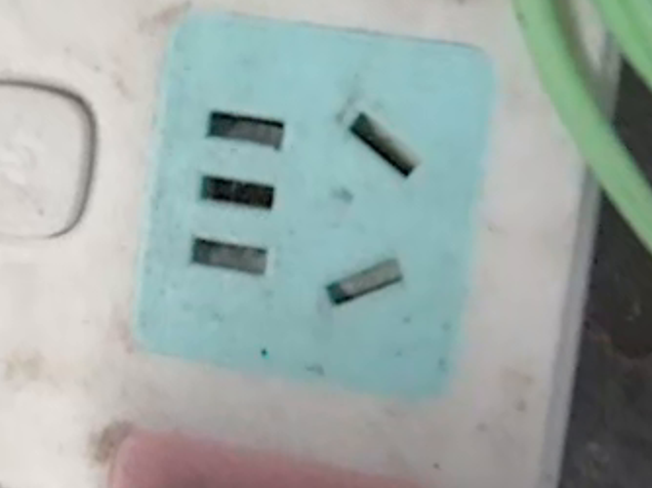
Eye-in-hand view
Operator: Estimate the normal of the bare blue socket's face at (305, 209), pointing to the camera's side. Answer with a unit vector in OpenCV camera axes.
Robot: x=-0.07, y=0.08, z=-0.99
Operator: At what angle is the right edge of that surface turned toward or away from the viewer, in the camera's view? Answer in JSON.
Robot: {"direction": "toward", "degrees": 5}
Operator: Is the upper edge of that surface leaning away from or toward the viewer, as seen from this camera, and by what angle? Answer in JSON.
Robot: {"direction": "toward", "degrees": 3}
